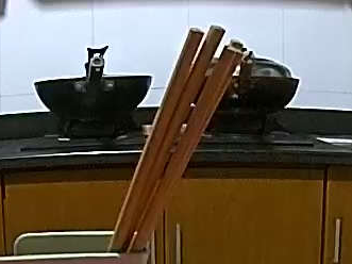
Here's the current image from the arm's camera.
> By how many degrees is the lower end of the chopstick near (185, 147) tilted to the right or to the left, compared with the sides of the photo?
to the left by 27 degrees
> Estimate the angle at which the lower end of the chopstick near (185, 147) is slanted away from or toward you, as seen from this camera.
away from me by 18 degrees
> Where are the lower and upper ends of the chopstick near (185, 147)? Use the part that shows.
(134, 253) and (238, 43)
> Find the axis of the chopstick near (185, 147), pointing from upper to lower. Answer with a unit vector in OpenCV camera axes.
(-0.41, 0.86, 0.29)
